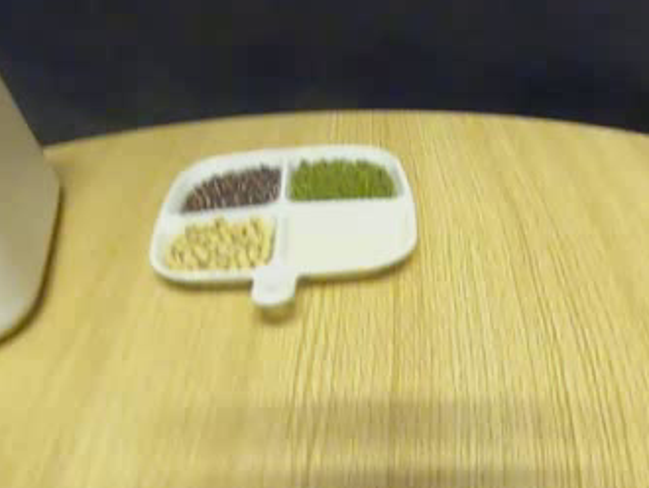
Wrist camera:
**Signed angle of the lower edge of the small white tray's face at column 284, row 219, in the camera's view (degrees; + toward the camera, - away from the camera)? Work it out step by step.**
Normal (right, down, forward): x=-0.08, y=-0.80, z=-0.59
Result: 56

